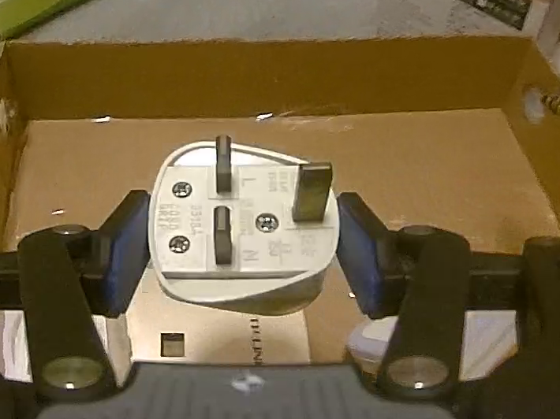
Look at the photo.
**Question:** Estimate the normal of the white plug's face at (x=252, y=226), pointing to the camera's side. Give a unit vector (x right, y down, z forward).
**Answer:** (0.00, -0.44, -0.90)

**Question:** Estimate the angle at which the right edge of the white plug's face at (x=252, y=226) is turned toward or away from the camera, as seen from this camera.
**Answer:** 3° toward.

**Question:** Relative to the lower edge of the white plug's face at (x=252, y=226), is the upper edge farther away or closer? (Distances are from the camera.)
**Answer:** Farther away.

